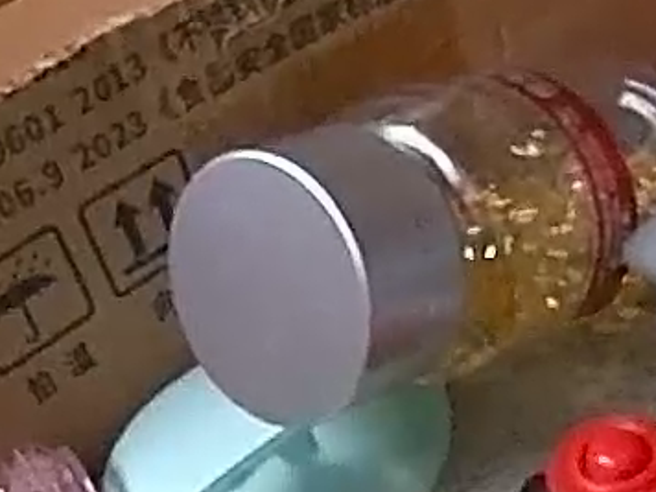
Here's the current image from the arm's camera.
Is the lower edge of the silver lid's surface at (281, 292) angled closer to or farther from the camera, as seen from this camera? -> farther from the camera
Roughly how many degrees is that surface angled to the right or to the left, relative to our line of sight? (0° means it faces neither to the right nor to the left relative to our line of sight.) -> 44 degrees to the left
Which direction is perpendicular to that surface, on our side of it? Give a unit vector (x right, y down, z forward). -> (-0.64, 0.24, -0.73)
